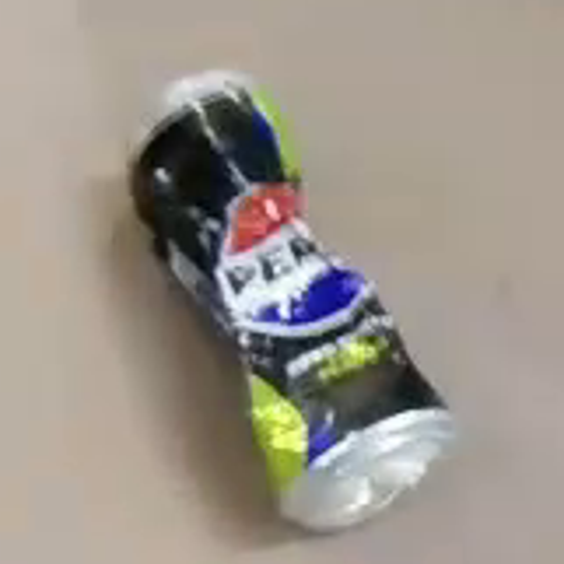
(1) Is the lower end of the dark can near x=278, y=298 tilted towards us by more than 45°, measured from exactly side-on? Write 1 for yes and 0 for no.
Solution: 0
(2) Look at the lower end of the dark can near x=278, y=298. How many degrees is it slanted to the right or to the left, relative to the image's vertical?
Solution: To the right by 28°
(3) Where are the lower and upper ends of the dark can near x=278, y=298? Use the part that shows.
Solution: x=396, y=505 and x=172, y=86
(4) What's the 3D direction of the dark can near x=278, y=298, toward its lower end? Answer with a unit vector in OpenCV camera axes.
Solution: x=0.44, y=0.79, z=-0.43
